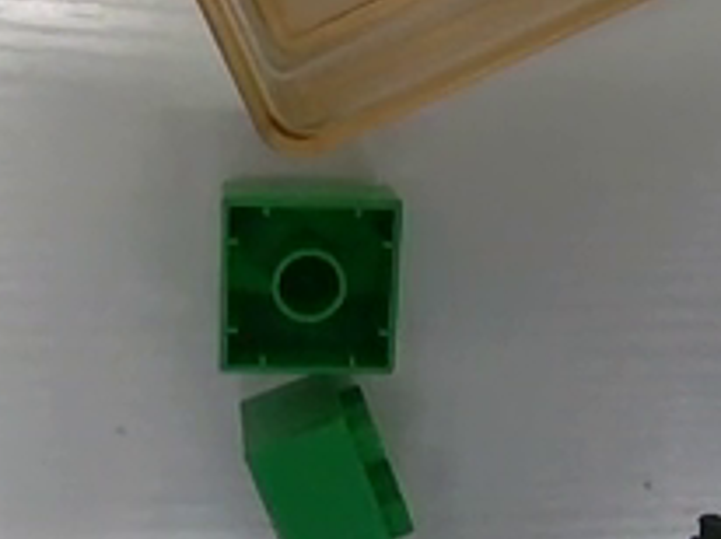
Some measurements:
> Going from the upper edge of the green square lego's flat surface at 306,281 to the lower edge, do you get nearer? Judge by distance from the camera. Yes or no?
no
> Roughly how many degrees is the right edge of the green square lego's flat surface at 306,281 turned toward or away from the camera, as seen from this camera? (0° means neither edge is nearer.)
away by 1 degree
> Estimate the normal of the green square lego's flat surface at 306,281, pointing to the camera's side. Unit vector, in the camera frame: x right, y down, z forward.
(0.06, 0.20, -0.98)
